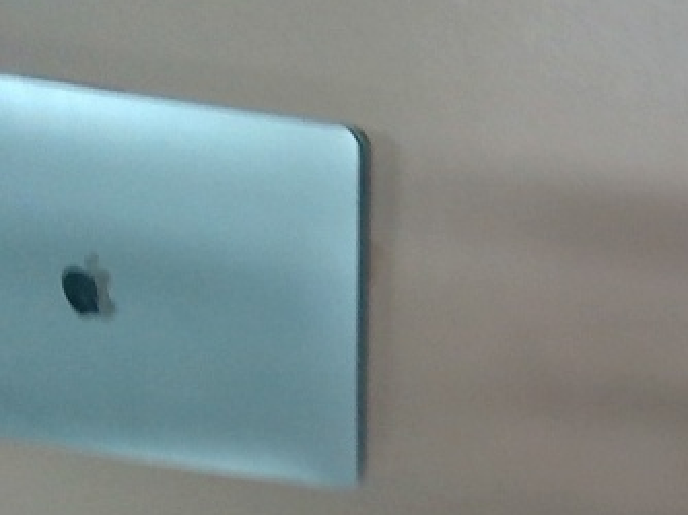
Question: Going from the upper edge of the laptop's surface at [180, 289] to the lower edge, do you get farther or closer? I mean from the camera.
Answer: Farther

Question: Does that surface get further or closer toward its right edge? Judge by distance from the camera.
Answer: Closer

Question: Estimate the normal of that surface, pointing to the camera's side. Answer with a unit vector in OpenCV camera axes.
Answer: (-0.39, 0.23, -0.89)

